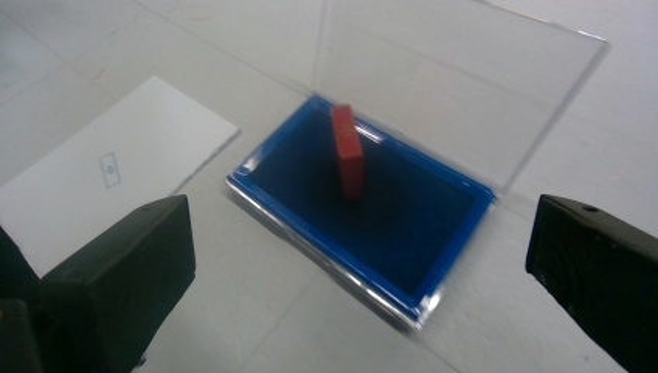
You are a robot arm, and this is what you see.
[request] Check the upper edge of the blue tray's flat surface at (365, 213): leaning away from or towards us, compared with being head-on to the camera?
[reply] Away
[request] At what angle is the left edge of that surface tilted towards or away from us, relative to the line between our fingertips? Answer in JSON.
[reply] {"direction": "away", "degrees": 5}
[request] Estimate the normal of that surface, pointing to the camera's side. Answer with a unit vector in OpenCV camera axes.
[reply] x=-0.08, y=-0.49, z=-0.87
